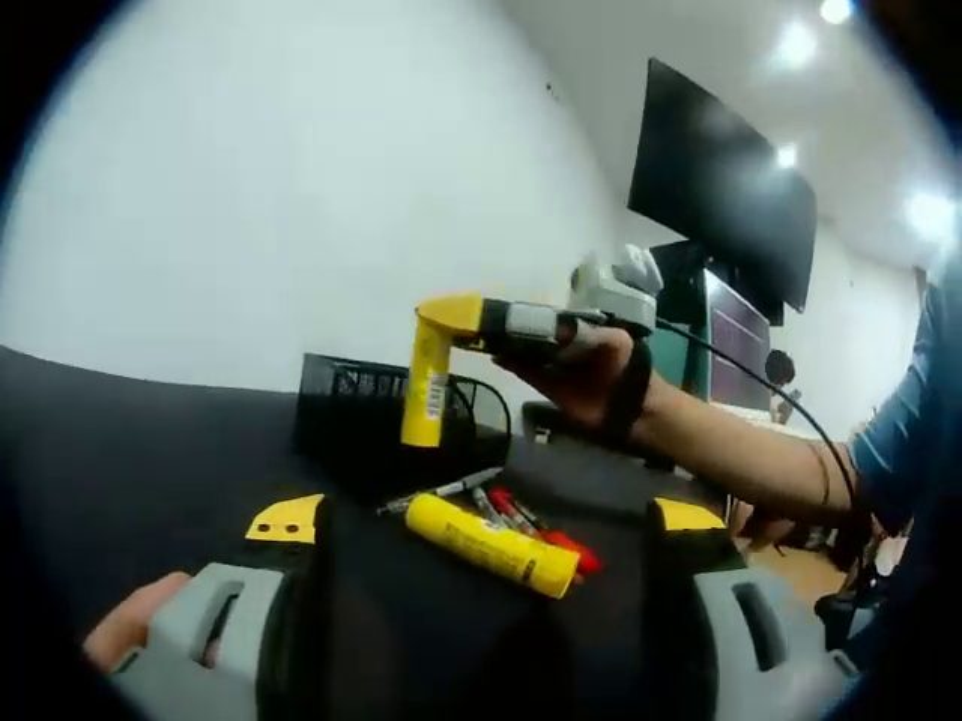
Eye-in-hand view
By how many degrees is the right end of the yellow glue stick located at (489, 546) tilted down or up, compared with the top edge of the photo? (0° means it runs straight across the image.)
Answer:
25 degrees down
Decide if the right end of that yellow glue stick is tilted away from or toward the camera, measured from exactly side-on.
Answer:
Toward
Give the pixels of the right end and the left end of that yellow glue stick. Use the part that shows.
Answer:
(572, 579) and (409, 504)
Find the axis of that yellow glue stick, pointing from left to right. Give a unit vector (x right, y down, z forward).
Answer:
x=0.83, y=0.16, z=-0.53
